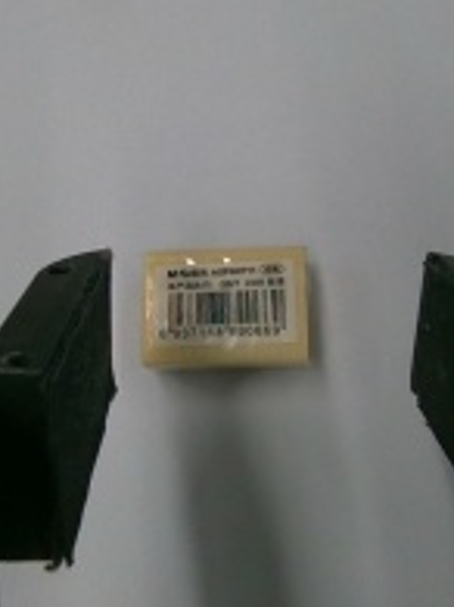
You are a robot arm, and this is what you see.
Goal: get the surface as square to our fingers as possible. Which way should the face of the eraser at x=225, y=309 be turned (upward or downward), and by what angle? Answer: Turn it 32° downward.
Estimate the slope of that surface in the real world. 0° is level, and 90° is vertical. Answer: 3°.
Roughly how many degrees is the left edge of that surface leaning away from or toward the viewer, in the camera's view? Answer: 5° away from the viewer.
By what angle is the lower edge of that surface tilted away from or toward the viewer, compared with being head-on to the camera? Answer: 9° toward the viewer.
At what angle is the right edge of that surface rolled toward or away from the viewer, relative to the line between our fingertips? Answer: 7° toward the viewer.
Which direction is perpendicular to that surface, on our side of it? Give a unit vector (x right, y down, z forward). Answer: [-0.08, -0.16, -0.98]
